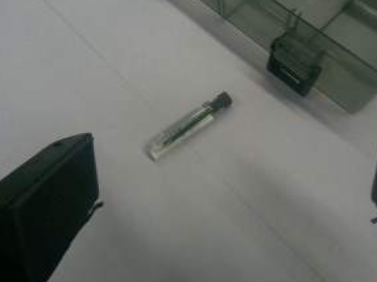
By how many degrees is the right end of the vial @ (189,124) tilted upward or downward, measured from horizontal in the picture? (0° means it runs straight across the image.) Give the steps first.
Ends: right (229,96); left (148,153)
Result: 35 degrees up

